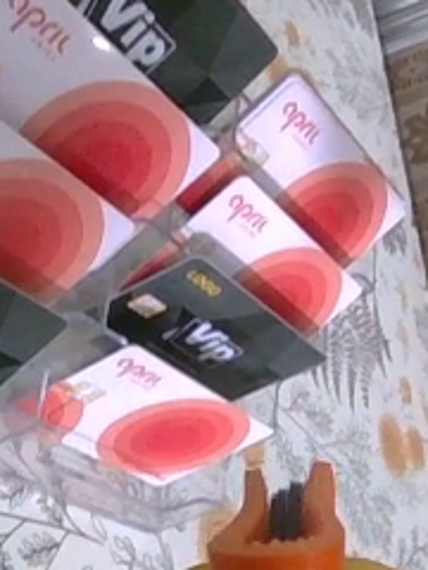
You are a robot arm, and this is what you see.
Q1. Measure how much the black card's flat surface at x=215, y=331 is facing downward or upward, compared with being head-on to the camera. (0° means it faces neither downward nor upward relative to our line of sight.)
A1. 56 degrees downward

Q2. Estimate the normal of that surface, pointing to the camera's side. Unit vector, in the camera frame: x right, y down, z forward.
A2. (0.14, 0.80, -0.59)

